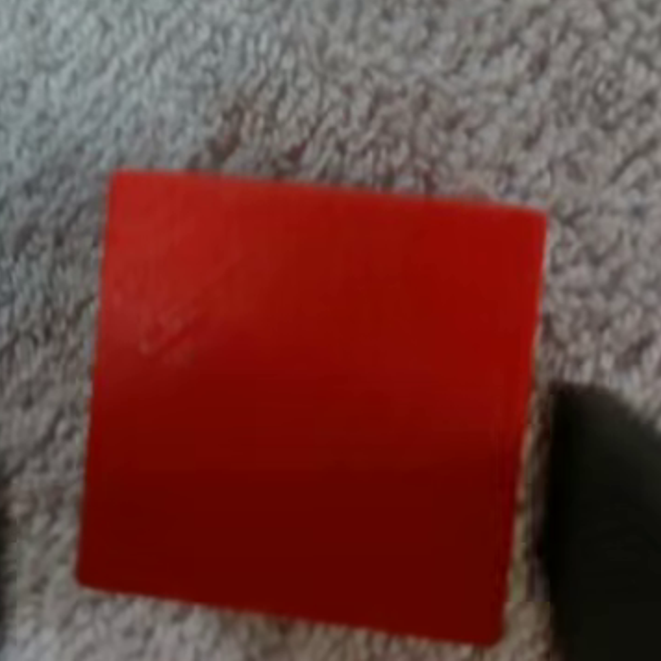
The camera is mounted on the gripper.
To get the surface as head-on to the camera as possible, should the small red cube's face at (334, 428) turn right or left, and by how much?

Turn it right by 2 degrees

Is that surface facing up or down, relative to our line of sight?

Down

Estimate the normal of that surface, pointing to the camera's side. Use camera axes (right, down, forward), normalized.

x=-0.03, y=0.10, z=-0.99

